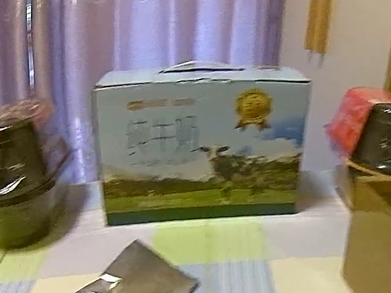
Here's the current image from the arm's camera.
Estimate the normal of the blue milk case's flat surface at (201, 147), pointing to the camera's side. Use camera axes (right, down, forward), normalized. [0.05, 0.32, -0.95]
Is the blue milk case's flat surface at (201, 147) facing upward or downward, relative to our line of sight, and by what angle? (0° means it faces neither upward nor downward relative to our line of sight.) 19° down
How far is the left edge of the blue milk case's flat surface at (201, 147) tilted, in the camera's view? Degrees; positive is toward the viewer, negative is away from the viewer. 4
